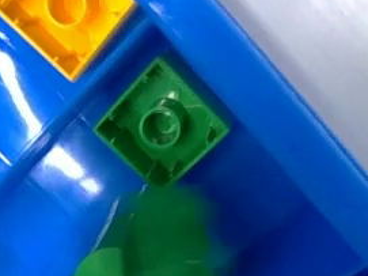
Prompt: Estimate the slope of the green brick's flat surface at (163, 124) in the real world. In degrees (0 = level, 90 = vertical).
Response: 10°.

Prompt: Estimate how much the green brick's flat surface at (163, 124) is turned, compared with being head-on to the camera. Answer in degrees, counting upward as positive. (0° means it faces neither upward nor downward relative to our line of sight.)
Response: -16

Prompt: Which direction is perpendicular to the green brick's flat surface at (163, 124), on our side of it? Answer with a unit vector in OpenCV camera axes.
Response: x=-0.24, y=0.28, z=-0.93

